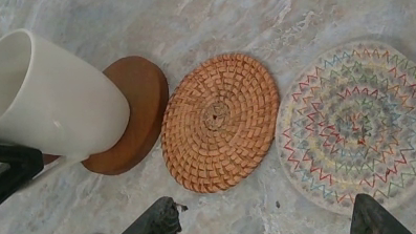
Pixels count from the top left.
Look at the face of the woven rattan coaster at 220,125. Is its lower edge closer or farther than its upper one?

Closer.

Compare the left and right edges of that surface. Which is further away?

The left edge.

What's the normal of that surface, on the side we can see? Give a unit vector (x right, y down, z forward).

(-0.61, -0.30, -0.74)

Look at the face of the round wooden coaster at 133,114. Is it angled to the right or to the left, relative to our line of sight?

To the left.

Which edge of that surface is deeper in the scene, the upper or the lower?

The upper edge.

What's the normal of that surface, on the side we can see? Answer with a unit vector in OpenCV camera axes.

(-0.61, -0.30, -0.74)

